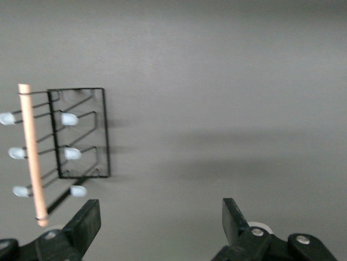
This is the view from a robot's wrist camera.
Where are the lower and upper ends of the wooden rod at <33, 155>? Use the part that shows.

<43, 226> and <23, 84>

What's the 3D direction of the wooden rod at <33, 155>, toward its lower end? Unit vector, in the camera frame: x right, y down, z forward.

x=-0.08, y=0.95, z=0.31

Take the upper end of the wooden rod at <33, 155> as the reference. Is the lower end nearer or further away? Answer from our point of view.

further away

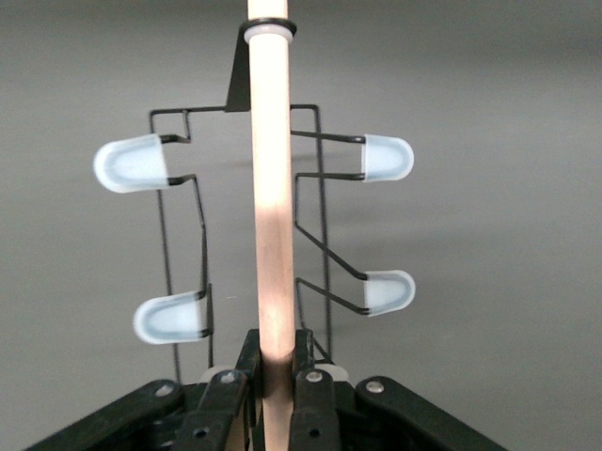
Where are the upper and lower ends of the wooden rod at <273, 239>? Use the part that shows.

<268, 33> and <279, 450>

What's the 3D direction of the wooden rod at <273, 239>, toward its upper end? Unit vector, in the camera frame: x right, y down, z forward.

x=-0.02, y=-0.99, z=-0.12

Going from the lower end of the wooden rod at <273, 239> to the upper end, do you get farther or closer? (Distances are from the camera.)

closer

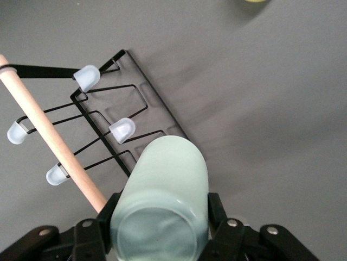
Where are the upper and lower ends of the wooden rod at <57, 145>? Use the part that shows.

<4, 71> and <103, 209>

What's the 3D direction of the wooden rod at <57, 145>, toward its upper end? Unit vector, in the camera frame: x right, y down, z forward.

x=-0.54, y=-0.84, z=-0.10

